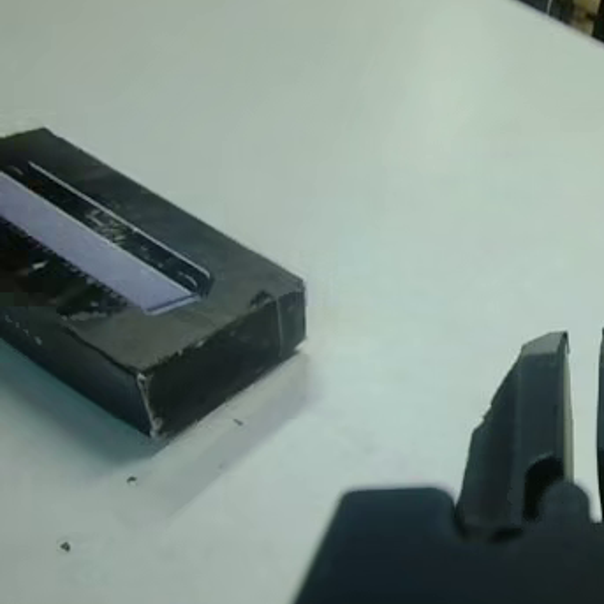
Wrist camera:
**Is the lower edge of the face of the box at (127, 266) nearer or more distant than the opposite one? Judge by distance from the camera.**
Nearer.

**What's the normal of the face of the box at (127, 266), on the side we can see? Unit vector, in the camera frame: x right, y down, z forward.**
[-0.07, -0.72, -0.70]

